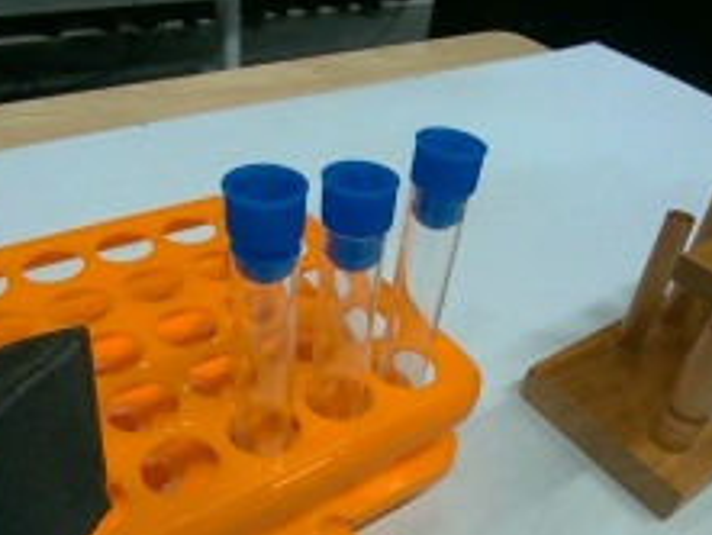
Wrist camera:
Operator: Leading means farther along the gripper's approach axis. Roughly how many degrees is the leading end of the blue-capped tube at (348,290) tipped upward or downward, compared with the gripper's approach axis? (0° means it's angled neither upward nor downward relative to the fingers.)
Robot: 64° down
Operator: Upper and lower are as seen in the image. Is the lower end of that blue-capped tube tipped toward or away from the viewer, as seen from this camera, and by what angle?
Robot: 43° away
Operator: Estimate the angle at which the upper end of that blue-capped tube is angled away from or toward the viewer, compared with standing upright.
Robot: 3° toward
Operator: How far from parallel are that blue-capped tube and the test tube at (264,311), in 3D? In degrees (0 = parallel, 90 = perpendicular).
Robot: 2°
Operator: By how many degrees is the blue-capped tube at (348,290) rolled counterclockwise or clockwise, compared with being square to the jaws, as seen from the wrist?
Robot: 7° CW
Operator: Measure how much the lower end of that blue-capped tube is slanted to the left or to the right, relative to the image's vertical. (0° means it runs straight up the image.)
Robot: 6° left
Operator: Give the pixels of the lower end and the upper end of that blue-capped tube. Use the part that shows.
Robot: (335,418) and (361,161)
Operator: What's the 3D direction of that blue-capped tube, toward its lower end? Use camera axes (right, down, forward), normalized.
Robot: (-0.08, 0.77, 0.63)
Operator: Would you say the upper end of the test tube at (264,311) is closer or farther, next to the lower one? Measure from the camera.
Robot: Closer
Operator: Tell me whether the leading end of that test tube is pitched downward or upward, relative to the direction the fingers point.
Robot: Down
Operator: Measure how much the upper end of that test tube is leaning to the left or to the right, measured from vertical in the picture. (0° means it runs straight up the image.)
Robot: 1° right
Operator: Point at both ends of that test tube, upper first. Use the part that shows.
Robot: (266,165) and (262,456)
